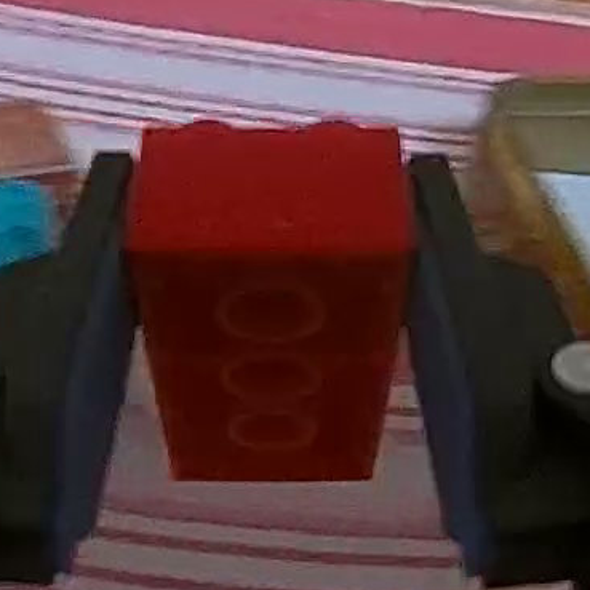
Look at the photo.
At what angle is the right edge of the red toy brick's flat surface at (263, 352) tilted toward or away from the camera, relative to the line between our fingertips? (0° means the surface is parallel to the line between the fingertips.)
2° toward the camera
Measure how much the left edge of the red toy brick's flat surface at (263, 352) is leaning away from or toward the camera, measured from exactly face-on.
2° away from the camera
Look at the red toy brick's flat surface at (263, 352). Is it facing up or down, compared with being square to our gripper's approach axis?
Down
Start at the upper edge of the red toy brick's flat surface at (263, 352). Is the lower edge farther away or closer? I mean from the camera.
Farther away
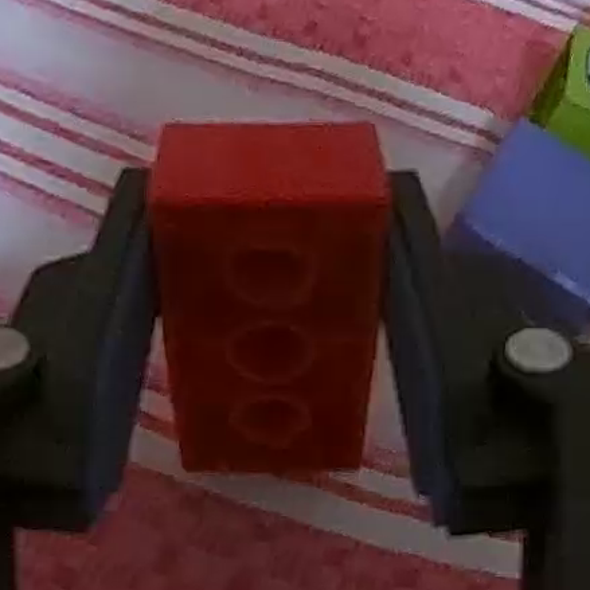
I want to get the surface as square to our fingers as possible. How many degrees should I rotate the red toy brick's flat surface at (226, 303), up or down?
Turn it 3° up
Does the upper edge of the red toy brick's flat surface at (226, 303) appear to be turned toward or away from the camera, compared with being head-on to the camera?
Toward the camera
